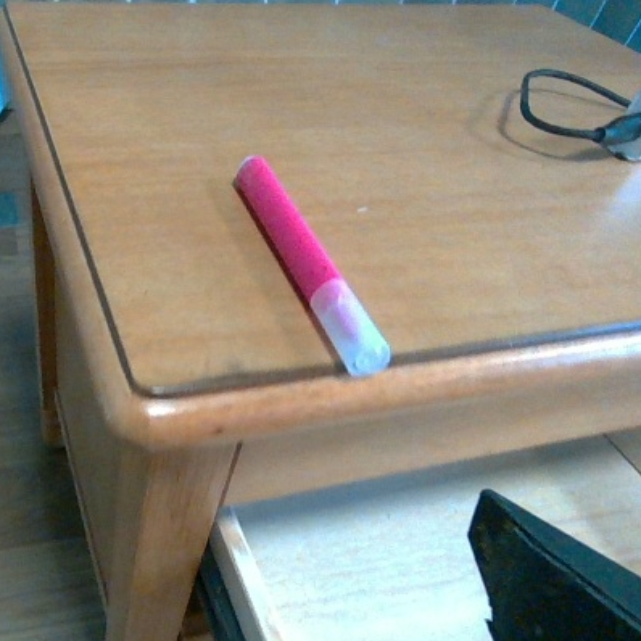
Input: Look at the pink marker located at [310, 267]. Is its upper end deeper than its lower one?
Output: yep
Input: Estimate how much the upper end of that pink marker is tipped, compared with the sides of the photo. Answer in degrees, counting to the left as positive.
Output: 32
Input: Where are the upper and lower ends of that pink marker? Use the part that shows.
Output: [243, 161] and [375, 373]
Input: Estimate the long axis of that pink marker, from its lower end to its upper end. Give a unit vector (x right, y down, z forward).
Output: (-0.38, -0.65, 0.66)
